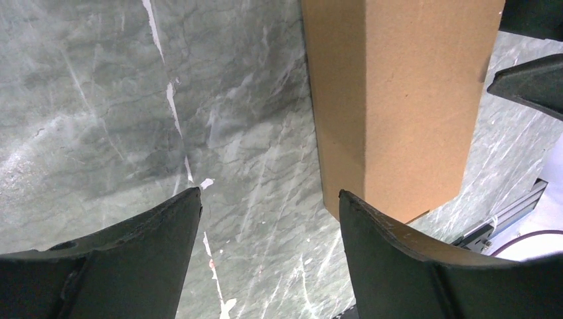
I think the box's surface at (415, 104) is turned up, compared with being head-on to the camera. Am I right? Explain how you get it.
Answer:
Normal (right, down, forward): [0.43, 0.46, -0.78]
Result: No.
